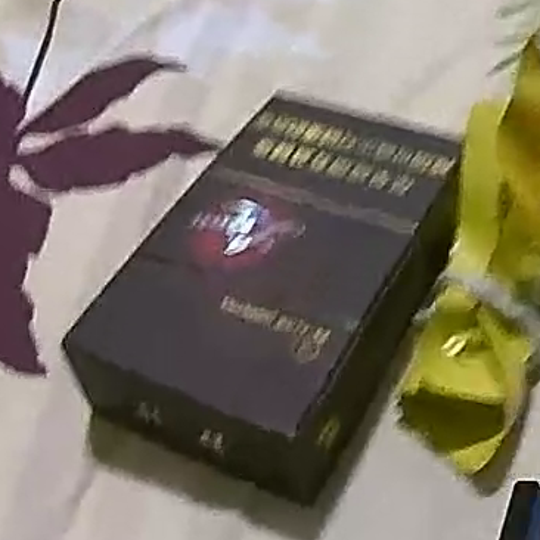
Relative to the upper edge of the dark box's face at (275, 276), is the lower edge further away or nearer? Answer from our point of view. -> Nearer.
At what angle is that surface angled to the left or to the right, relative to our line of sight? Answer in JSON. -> {"direction": "left", "degrees": 13}
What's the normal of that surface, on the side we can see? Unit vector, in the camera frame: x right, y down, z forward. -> (-0.16, -0.69, -0.70)
